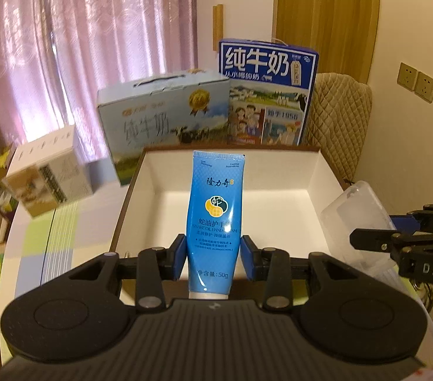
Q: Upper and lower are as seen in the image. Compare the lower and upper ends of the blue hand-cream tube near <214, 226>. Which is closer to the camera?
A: The lower end
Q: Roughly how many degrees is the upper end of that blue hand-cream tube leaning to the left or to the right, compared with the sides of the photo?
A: 5° to the right
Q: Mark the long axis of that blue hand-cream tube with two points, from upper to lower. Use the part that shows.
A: <220, 152> and <208, 299>
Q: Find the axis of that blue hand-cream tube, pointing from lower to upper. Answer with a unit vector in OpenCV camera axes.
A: (0.07, -0.92, 0.38)
